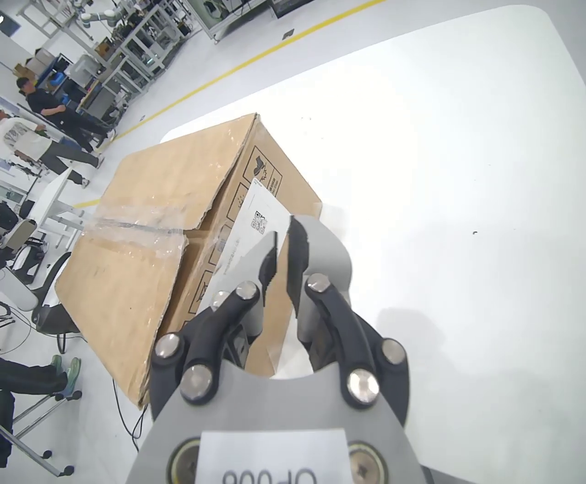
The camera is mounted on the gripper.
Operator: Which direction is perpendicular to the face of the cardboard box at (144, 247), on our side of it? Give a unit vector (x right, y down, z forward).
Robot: (-0.47, -0.33, -0.82)
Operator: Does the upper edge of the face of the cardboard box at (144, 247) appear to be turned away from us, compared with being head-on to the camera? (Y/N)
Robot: Y
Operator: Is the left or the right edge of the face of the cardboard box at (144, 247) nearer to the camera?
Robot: The right edge
